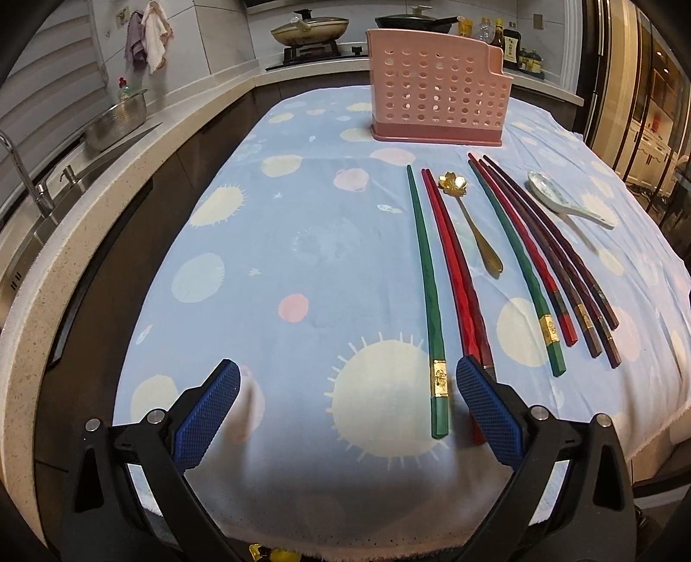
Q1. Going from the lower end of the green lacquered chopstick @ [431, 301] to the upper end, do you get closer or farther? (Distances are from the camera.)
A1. farther

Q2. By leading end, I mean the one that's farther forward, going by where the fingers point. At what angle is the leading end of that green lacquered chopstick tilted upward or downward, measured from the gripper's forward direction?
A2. upward by 37 degrees

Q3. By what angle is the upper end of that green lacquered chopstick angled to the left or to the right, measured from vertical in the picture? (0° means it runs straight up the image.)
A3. to the left by 7 degrees

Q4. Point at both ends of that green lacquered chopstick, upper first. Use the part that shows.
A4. [408, 165] and [439, 438]

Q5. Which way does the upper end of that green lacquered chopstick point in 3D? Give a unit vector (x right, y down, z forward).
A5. x=0.08, y=-0.79, z=0.61

